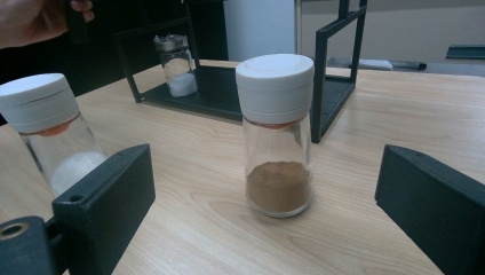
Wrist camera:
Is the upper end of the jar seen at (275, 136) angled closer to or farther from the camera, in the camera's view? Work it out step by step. Ends: upper (274, 54); lower (277, 217)
Axis, lower to upper (right, down, forward): (-0.09, -0.85, -0.52)
Result: closer
